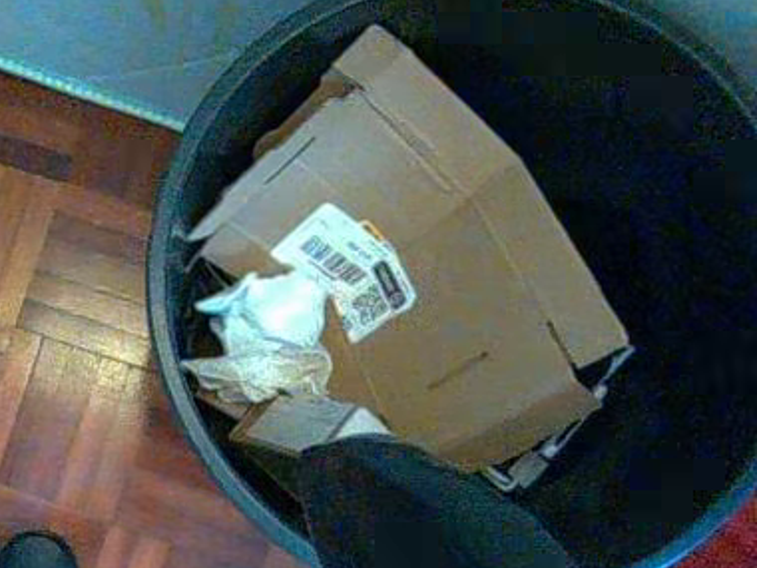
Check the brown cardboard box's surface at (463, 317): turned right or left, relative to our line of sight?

left

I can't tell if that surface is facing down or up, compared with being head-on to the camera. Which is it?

up

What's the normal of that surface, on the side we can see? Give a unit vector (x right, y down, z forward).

[-0.56, -0.18, -0.81]

